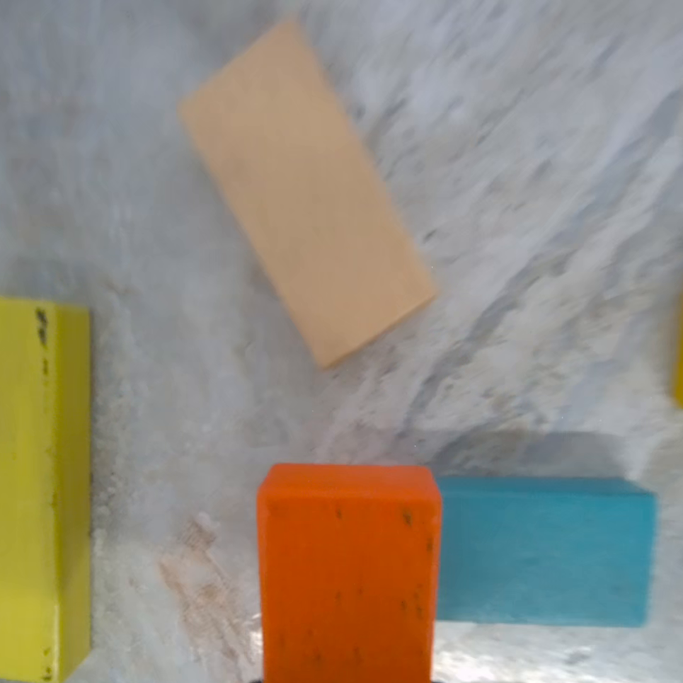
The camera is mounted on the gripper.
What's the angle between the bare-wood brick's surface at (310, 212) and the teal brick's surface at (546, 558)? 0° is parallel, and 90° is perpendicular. 2 degrees
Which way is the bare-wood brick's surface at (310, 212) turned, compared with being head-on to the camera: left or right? left
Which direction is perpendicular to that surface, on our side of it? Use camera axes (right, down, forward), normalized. x=-0.10, y=0.00, z=-0.99
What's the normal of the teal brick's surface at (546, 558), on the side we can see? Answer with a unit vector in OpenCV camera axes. x=-0.08, y=0.03, z=-1.00
